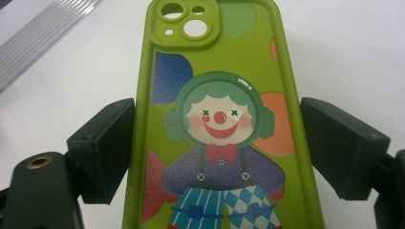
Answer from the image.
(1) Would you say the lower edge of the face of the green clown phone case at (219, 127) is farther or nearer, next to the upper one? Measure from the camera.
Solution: nearer
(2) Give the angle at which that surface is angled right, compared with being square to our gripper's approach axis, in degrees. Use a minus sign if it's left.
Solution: -2
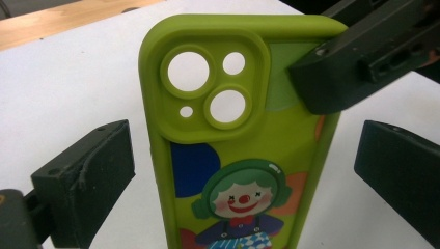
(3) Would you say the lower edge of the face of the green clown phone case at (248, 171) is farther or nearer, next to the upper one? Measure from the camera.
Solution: farther
